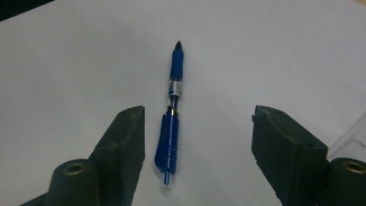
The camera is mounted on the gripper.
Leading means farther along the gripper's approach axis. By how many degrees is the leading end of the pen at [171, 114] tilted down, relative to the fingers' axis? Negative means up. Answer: -38
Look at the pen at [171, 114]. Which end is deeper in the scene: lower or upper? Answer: upper
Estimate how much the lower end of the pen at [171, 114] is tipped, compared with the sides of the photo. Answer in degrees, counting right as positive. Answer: -7
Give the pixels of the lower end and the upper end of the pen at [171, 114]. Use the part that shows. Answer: [162, 187] and [180, 42]
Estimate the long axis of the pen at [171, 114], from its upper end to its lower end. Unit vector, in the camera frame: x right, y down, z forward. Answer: (-0.08, 0.81, -0.59)
